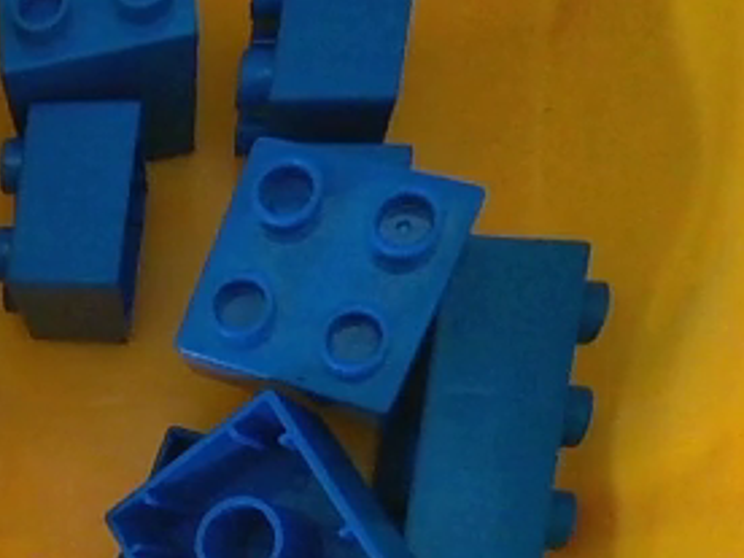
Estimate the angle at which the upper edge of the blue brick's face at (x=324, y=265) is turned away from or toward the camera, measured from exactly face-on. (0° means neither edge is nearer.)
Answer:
away by 19 degrees
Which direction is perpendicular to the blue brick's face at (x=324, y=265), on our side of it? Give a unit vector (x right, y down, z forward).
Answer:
(0.04, -0.31, -0.95)
